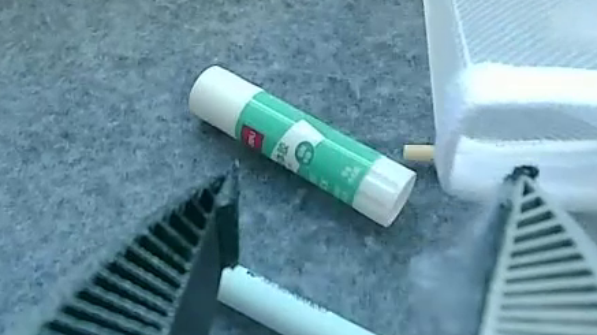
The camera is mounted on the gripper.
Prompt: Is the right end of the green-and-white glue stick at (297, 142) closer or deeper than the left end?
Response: Closer.

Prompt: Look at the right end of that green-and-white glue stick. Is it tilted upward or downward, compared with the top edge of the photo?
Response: Down.

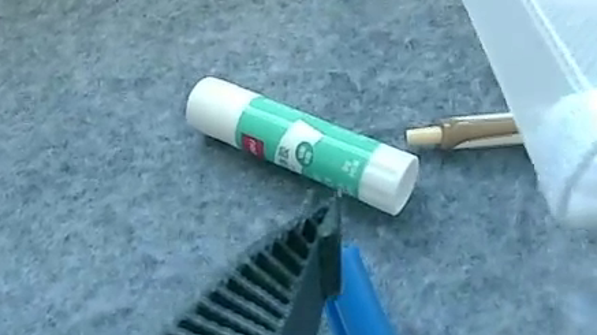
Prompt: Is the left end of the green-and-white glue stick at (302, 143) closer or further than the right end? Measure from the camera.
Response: Further.

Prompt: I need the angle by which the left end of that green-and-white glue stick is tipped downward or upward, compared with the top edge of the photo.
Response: 22° up.

